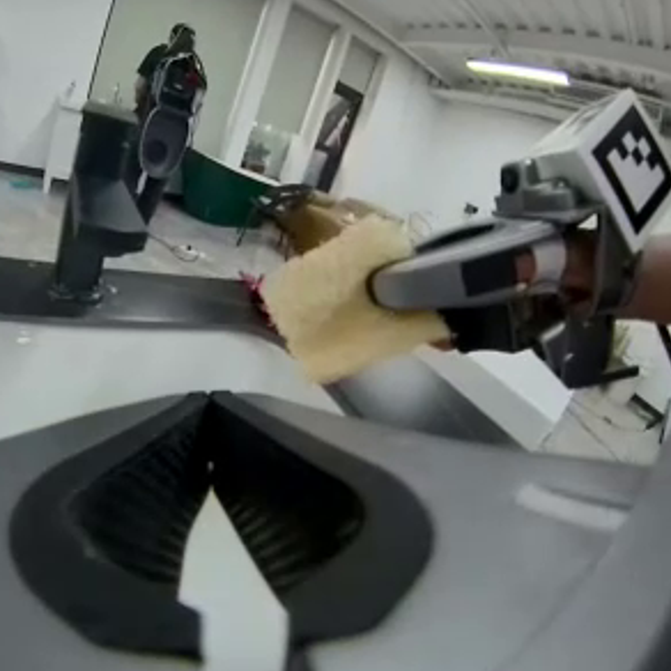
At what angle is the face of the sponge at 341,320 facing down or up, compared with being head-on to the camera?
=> down by 6°
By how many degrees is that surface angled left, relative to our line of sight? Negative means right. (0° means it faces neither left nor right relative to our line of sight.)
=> -5
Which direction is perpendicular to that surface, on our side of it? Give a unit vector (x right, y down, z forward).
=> (0.07, 0.14, -0.99)
